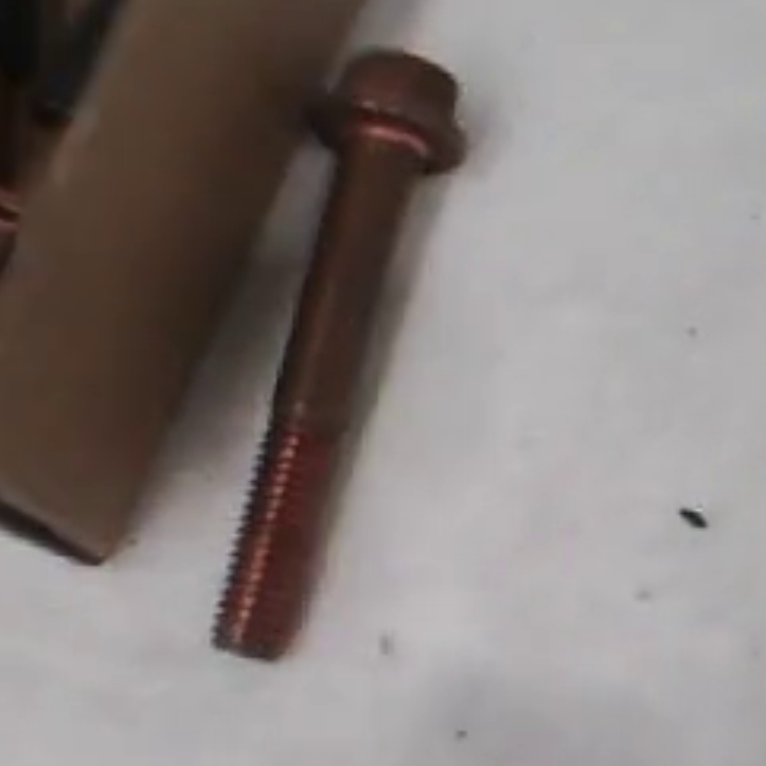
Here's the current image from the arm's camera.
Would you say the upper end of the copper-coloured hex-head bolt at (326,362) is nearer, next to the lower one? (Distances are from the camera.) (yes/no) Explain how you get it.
Ends: upper (405,54); lower (249,657)
Axis, lower to upper (right, down, forward): [0.24, -0.94, 0.24]
Result: No.
